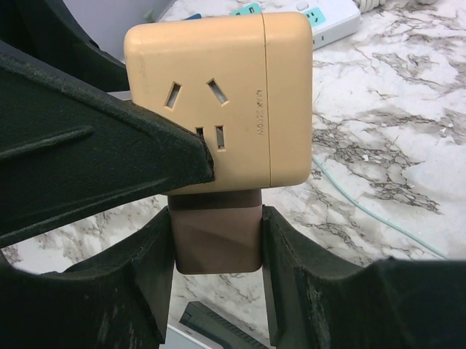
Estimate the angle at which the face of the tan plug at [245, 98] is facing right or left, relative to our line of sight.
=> 2° right
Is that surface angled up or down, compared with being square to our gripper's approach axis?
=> Up
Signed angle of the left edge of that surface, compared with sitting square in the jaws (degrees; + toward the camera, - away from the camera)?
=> 0
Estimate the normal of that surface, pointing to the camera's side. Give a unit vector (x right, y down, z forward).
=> (-0.01, 0.28, -0.96)
